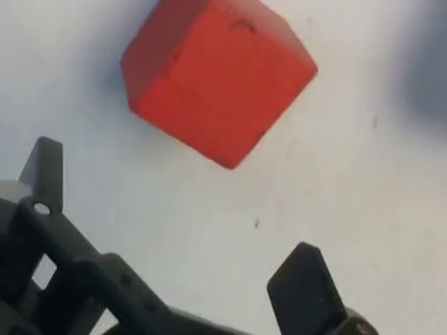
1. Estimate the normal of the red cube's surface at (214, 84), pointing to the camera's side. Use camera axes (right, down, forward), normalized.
[0.17, 0.54, -0.83]
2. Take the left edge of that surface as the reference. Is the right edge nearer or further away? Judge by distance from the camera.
Further away.
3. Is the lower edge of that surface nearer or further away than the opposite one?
Further away.
